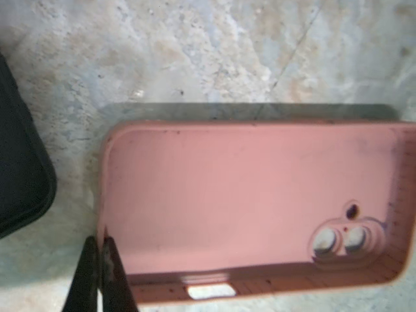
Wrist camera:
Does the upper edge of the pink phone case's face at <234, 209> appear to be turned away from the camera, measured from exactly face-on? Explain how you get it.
Normal (right, down, forward): (0.52, 0.27, -0.81)
Result: nope
